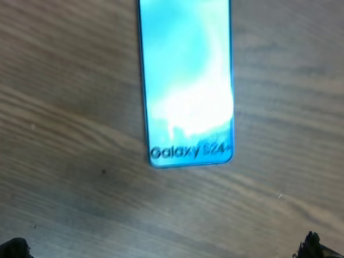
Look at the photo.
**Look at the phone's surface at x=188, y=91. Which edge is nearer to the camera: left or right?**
The left edge

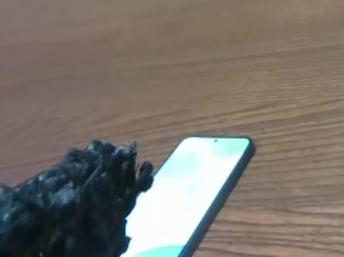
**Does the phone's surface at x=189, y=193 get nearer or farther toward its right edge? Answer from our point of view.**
Nearer

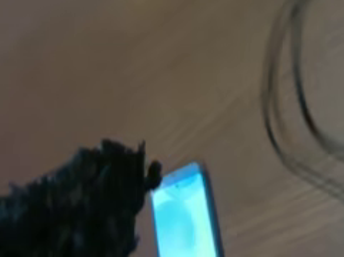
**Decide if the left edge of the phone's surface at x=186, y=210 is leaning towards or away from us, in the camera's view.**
Away from us

